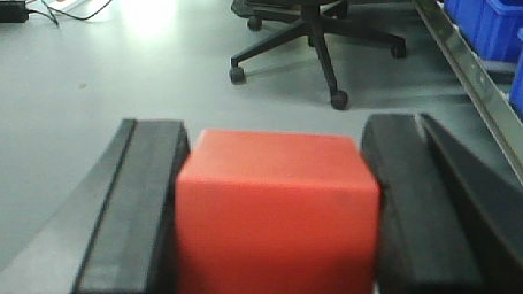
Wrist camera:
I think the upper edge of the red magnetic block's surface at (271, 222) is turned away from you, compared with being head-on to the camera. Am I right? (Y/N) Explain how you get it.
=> Normal (right, down, forward): [-0.05, 0.28, -0.96]
Result: N
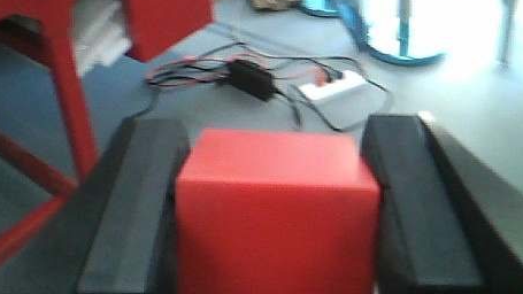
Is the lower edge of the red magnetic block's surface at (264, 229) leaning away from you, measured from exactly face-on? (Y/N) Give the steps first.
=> Normal (right, down, forward): [-0.07, 0.41, -0.91]
Result: Y
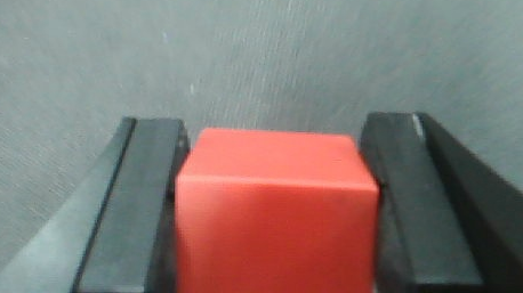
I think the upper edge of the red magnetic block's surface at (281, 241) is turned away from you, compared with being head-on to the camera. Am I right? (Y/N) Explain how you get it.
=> Normal (right, down, forward): [0.05, 0.41, -0.91]
Result: N
